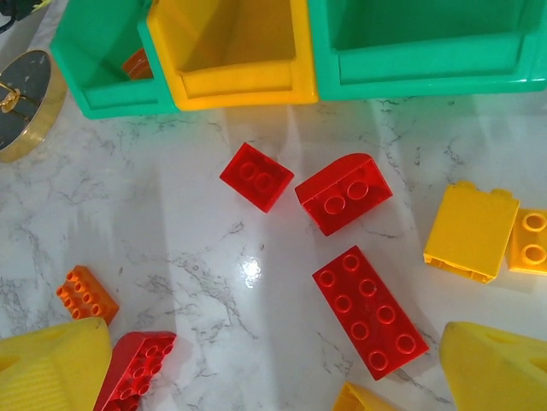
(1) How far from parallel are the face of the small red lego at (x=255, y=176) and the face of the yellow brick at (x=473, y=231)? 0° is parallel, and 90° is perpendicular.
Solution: 2°.
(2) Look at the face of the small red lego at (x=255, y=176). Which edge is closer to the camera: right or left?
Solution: Right.
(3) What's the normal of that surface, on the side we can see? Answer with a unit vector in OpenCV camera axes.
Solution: [-0.44, -0.28, -0.86]
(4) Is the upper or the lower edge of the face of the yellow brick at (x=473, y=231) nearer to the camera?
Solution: Lower.
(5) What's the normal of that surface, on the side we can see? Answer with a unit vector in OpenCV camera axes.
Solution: [-0.42, -0.30, -0.86]
